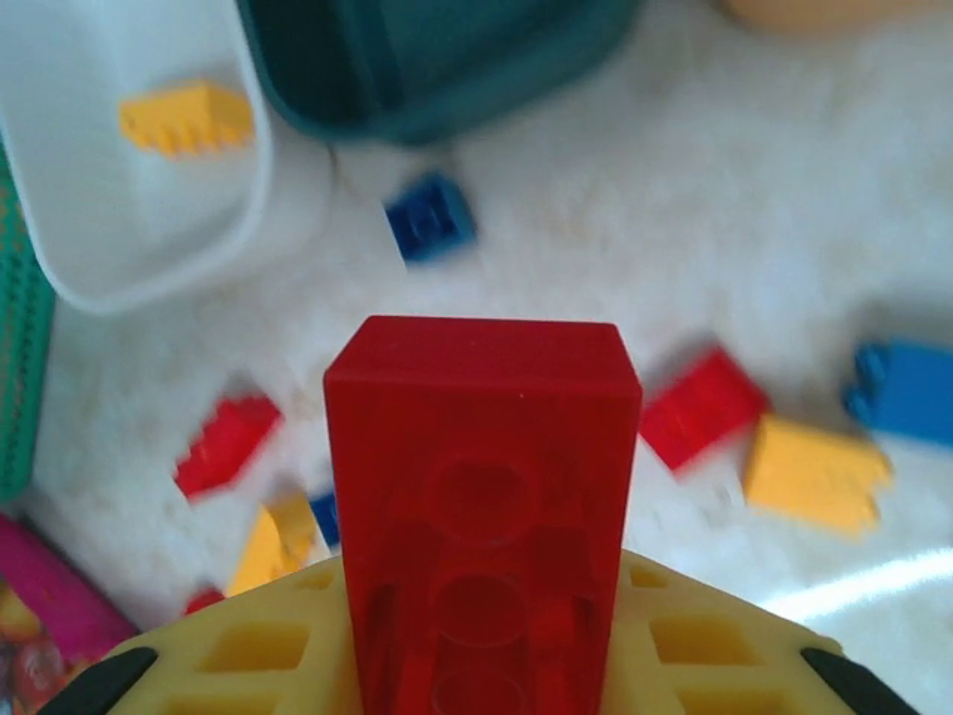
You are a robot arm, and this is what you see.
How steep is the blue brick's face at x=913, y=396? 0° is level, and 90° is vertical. 1 degree
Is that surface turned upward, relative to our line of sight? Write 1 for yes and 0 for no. 0
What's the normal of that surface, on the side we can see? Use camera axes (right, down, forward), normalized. x=-0.39, y=0.10, z=-0.92
